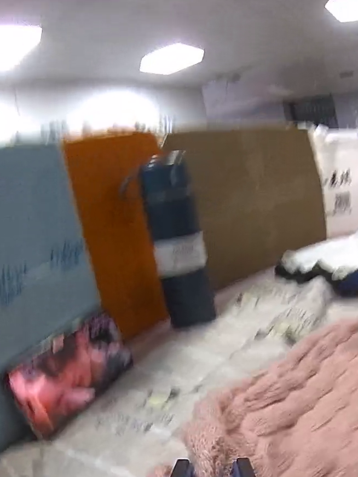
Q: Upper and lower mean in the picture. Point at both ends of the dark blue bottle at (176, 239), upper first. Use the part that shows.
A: (161, 153) and (192, 325)
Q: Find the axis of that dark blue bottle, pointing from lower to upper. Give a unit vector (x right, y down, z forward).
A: x=-0.18, y=-0.98, z=-0.09
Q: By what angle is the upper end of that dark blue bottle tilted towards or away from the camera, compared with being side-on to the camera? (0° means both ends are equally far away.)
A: towards by 6 deg
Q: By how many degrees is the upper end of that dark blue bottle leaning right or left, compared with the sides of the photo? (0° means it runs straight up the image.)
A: left by 10 deg
